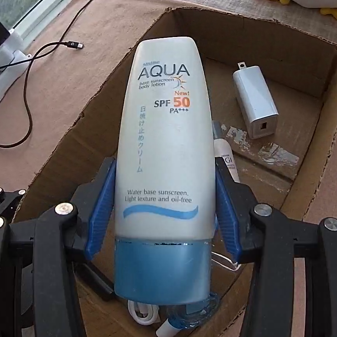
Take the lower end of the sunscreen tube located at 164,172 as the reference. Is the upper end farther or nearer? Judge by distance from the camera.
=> Farther.
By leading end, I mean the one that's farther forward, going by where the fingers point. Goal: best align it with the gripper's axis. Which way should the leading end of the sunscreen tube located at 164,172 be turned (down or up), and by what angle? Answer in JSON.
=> {"turn": "down", "degrees": 48}
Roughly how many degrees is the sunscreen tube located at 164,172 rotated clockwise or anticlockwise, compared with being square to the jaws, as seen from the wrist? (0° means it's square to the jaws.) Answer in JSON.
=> {"direction": "none", "degrees": 0}
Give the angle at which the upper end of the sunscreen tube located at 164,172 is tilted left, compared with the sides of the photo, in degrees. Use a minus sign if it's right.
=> 0
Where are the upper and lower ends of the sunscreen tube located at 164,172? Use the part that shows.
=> 163,37 and 164,305
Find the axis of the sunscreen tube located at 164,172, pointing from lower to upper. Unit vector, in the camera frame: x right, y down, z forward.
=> [-0.01, -0.98, 0.20]
